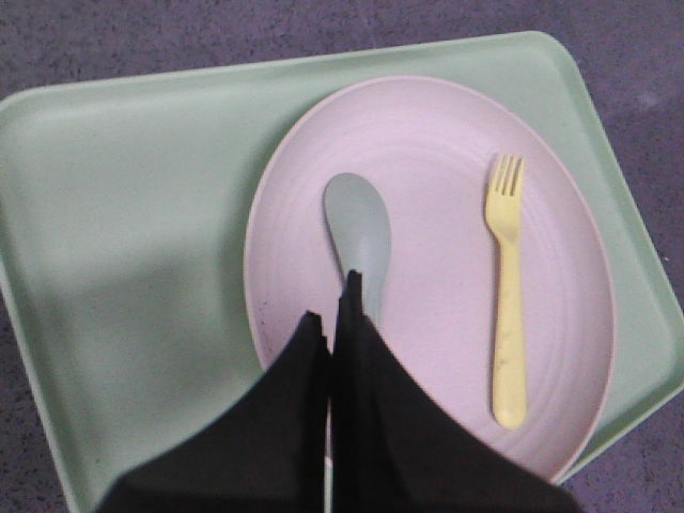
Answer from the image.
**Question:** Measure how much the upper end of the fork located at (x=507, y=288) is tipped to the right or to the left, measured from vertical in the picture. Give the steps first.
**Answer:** Ends: upper (x=504, y=155); lower (x=511, y=428)
Result: to the left by 1 degree

